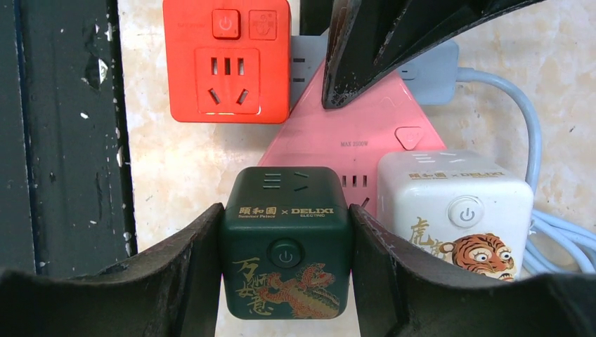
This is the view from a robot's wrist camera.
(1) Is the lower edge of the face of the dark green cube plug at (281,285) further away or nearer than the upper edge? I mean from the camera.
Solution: Further away.
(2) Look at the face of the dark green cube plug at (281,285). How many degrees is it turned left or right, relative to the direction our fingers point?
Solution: Right by 2 deg.
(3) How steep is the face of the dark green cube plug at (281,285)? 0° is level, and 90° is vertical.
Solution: 25 deg.
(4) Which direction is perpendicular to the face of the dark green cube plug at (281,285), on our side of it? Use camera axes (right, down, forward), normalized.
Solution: (0.03, 0.38, -0.92)
